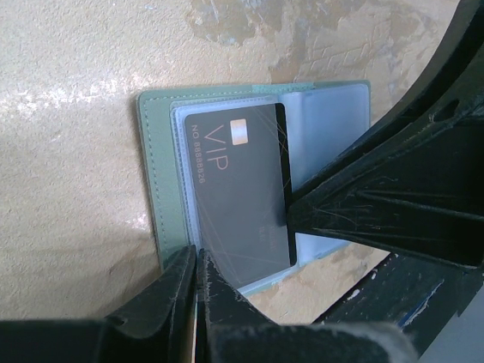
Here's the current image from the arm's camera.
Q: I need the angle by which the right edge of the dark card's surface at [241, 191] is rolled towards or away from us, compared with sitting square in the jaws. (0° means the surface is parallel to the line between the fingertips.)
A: 28° away
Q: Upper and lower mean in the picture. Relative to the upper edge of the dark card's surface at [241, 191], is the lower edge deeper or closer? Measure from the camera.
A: Deeper
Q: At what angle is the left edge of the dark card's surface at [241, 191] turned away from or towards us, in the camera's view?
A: 33° towards
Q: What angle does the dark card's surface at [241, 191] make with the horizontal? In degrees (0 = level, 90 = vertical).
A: 6°
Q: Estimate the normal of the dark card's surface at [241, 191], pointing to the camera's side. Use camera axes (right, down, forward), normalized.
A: [0.55, 0.11, -0.83]
